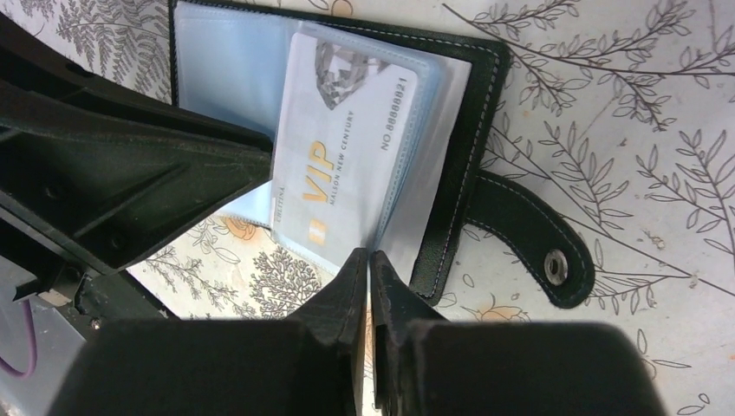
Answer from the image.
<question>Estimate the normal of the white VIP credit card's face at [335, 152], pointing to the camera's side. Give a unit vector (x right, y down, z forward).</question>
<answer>(-0.46, 0.28, -0.85)</answer>
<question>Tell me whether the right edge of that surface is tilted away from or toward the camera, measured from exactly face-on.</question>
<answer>toward</answer>
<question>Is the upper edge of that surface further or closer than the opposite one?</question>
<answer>closer</answer>
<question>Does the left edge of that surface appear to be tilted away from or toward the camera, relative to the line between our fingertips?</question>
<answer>away</answer>
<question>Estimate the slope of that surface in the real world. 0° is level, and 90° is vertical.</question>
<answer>2 degrees</answer>
